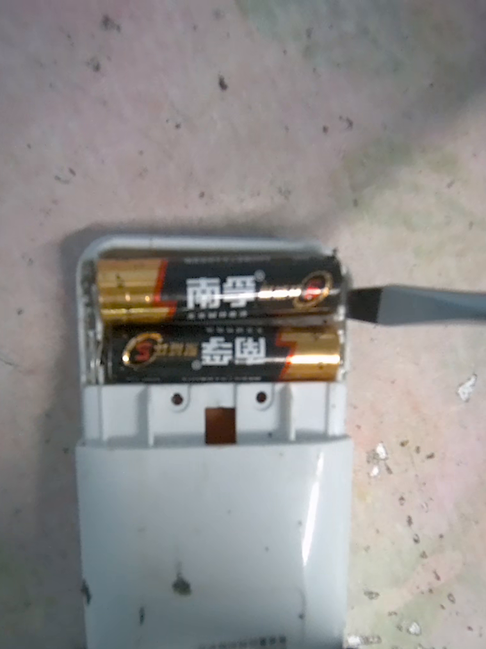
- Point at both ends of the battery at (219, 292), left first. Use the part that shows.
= (96, 293) and (342, 292)
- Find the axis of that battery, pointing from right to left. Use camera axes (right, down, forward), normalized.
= x=-0.98, y=0.01, z=-0.20
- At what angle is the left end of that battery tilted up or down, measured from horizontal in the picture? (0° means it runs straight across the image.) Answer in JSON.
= {"direction": "none", "degrees": 0}
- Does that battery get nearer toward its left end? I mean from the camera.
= yep
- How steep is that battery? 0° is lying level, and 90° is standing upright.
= 9 deg
